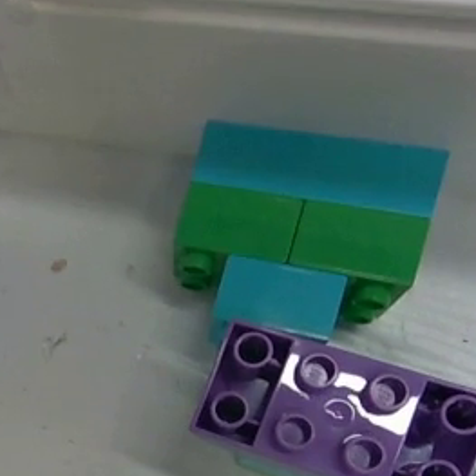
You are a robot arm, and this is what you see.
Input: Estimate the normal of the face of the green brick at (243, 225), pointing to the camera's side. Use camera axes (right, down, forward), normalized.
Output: x=0.03, y=-0.36, z=-0.93
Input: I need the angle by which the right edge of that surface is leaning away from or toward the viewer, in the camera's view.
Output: away from the viewer by 2 deg
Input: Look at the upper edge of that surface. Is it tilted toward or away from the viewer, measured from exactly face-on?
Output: away from the viewer
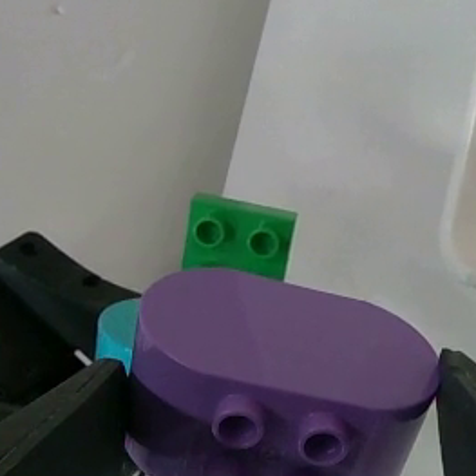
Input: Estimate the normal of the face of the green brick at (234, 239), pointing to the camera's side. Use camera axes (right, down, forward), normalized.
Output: x=-0.04, y=0.08, z=-1.00
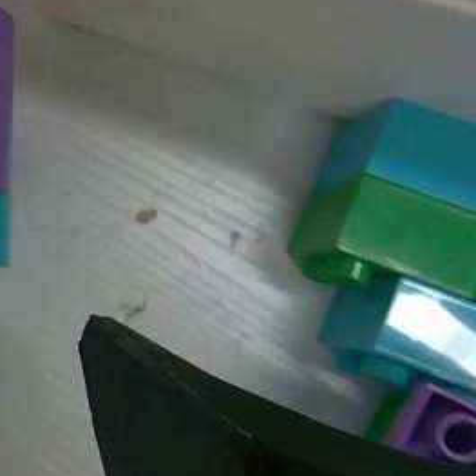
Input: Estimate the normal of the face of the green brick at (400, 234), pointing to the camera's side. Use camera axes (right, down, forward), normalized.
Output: x=0.23, y=-0.08, z=-0.97
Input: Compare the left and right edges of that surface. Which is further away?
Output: the right edge
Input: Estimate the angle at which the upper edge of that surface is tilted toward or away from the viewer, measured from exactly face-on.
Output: away from the viewer by 5 deg
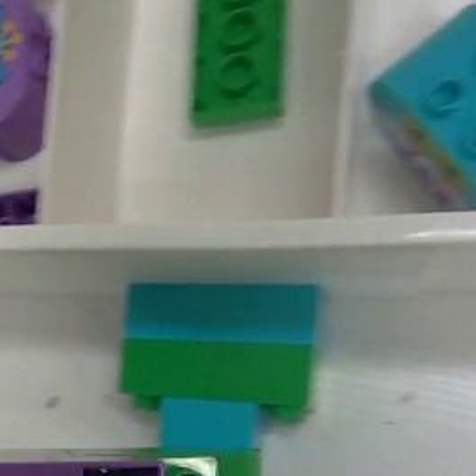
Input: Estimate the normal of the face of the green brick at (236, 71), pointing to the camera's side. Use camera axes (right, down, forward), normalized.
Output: x=-0.25, y=-0.26, z=-0.93
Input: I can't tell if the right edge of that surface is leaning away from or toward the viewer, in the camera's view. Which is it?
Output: toward the viewer
